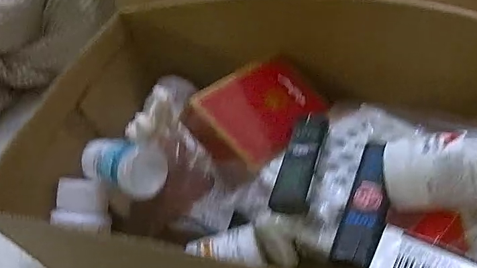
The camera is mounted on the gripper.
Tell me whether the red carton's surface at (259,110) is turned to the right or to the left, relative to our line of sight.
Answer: right
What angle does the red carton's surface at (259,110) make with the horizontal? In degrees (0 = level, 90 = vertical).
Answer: 40°
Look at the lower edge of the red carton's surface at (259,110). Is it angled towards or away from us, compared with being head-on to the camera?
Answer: towards
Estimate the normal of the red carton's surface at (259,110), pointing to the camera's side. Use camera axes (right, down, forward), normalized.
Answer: x=0.41, y=-0.46, z=-0.78
